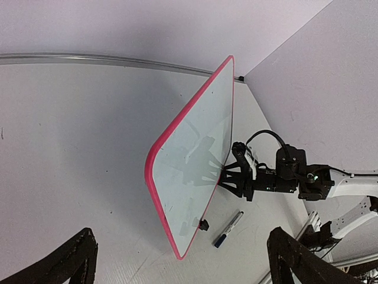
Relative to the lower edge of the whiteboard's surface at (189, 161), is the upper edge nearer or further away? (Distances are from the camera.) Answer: nearer
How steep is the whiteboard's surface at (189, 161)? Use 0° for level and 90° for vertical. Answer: 48°
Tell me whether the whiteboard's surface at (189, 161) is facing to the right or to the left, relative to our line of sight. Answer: right
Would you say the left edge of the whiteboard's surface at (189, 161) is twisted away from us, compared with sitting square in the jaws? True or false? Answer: false
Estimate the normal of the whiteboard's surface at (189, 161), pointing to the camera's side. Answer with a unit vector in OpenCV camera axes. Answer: (0.92, 0.19, -0.35)
